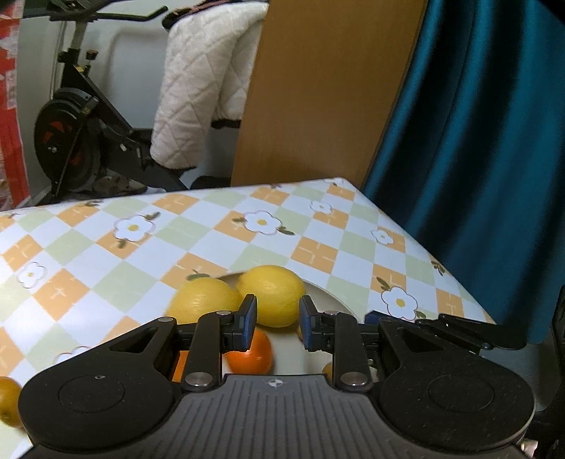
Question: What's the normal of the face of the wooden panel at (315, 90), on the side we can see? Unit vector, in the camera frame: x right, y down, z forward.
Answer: x=-0.03, y=0.60, z=-0.80

